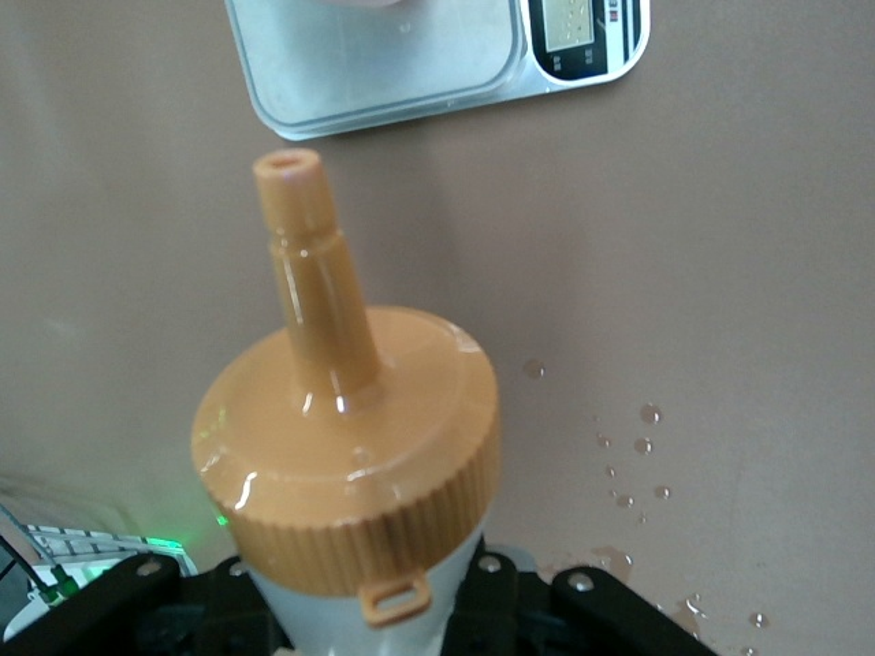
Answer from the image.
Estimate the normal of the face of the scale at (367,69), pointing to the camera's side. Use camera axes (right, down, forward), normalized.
x=-0.28, y=0.39, z=-0.87

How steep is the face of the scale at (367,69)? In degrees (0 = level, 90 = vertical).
2 degrees.

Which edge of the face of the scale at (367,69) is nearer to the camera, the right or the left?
Right.

